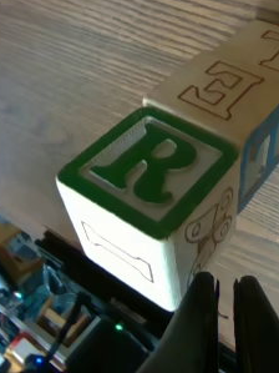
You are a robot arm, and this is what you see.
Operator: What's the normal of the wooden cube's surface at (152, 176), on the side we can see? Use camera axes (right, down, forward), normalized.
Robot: [-0.13, -0.59, -0.80]
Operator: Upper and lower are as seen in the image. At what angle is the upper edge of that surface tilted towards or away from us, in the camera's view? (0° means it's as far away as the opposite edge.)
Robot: 38° away
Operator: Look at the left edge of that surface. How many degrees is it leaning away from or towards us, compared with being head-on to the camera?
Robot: 8° away
